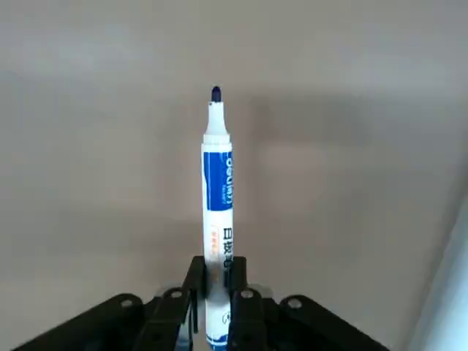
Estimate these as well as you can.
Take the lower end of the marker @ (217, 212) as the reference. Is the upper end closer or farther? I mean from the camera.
Closer.
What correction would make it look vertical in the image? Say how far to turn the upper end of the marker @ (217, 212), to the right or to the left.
0°.
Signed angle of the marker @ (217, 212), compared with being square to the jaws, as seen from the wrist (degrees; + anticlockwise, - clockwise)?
-1
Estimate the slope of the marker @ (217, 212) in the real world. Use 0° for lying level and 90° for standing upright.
9°.
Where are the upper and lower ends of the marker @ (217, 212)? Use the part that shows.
(217, 86) and (218, 350)
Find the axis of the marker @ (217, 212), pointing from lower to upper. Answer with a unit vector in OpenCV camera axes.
(0.00, -0.99, -0.13)
